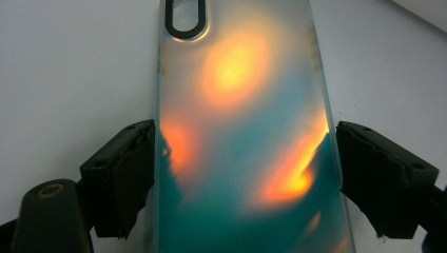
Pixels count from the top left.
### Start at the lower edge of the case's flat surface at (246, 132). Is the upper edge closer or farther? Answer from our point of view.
Farther.

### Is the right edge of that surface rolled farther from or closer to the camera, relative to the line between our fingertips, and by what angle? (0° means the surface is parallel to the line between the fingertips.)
0°.

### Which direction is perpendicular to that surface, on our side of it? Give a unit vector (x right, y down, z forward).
[0.00, -0.36, -0.93]

